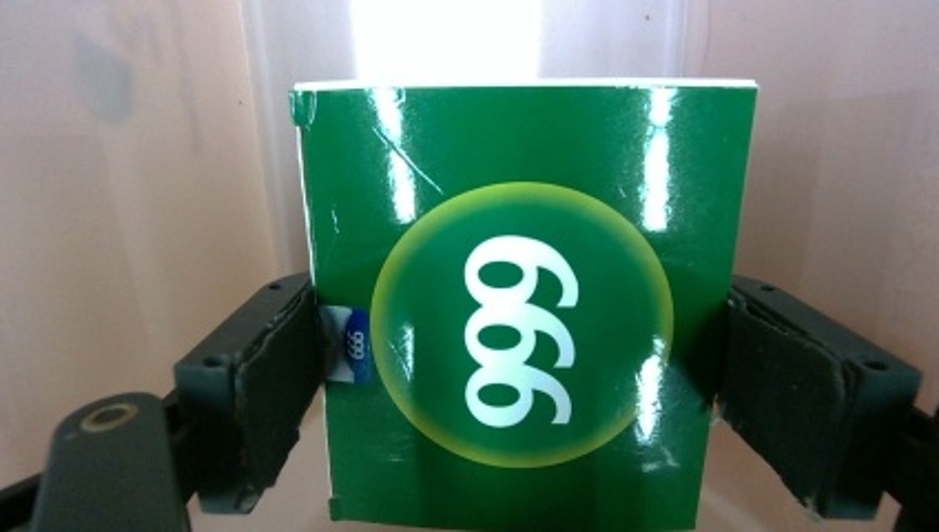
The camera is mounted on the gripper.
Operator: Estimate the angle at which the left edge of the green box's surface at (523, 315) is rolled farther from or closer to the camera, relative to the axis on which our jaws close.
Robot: 4° farther
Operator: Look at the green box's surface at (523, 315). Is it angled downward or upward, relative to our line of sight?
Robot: down
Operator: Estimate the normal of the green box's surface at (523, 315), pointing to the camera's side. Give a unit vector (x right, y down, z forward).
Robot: [-0.06, 0.23, -0.97]
